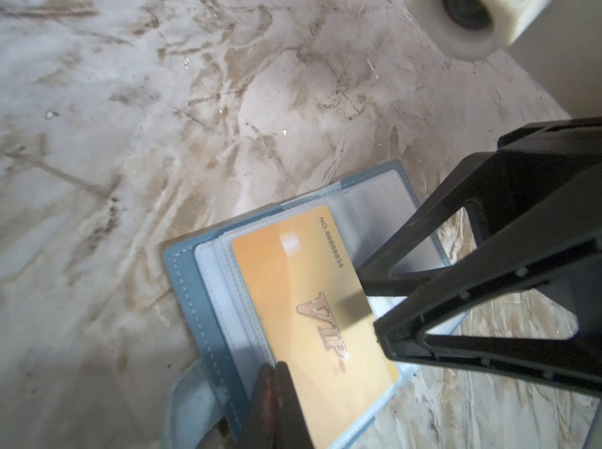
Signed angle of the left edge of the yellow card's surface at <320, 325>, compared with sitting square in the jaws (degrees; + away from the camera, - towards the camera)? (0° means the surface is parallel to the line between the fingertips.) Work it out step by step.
Normal (right, down, forward): (0.48, -0.27, -0.83)
Line between the fingertips: (0.99, 0.00, 0.11)
Result: -23
